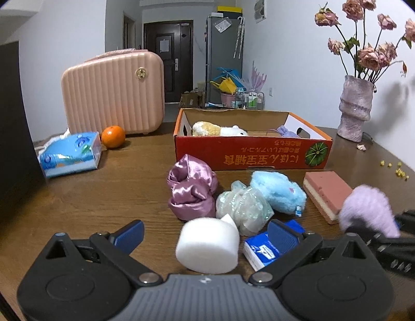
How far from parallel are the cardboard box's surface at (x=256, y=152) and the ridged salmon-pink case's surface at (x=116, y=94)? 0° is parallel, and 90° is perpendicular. 4 deg
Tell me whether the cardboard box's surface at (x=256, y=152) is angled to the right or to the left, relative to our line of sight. Right
